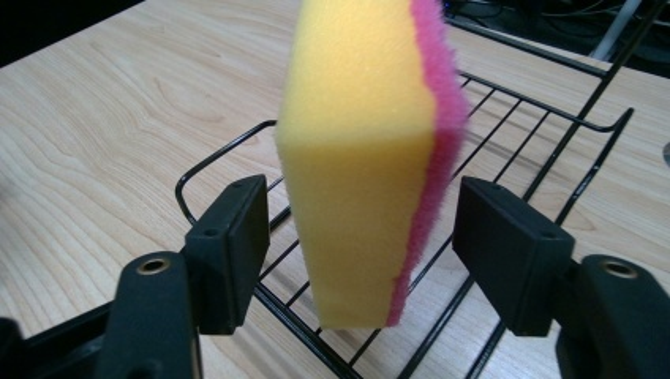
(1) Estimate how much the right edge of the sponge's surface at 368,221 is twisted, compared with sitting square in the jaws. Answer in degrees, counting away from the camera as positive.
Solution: -6
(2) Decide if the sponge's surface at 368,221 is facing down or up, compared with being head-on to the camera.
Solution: Down.
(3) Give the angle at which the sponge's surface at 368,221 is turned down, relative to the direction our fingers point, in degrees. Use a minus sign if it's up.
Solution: 35
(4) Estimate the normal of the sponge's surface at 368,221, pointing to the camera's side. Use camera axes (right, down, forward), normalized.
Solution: x=-0.10, y=0.79, z=-0.60
